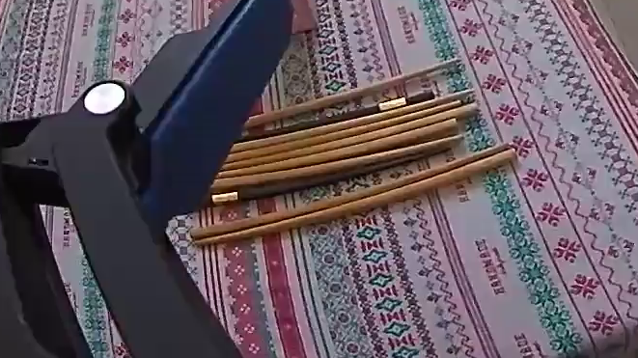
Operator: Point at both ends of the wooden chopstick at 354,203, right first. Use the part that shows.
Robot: 514,149 and 190,238
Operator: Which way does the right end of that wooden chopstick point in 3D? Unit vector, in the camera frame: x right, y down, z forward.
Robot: [0.94, -0.30, -0.16]
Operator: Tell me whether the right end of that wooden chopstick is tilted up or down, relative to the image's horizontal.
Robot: Up.
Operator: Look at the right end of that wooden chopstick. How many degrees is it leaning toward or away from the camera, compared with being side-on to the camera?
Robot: 7 degrees toward.
